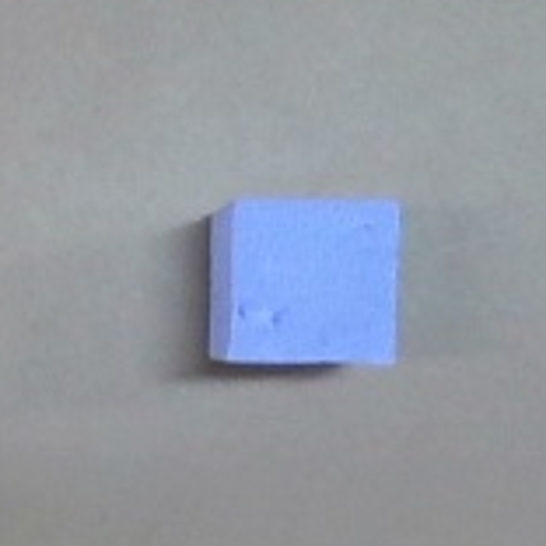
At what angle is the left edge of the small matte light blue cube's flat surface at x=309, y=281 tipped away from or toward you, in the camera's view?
11 degrees toward me
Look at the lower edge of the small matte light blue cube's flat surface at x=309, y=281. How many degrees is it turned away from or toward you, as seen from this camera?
3 degrees toward me
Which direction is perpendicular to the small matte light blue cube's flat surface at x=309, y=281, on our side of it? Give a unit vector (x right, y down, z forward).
[0.16, -0.06, -0.99]
